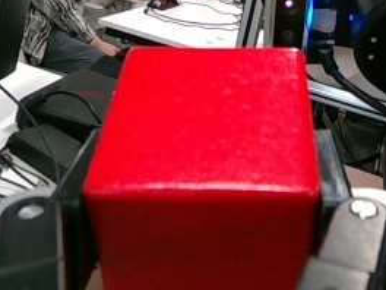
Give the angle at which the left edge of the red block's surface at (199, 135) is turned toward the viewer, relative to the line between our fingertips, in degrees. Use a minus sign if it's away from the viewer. 5
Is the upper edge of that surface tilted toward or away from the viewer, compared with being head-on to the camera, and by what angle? 43 degrees away from the viewer.
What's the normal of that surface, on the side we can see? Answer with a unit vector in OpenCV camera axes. [0.01, -0.66, -0.75]
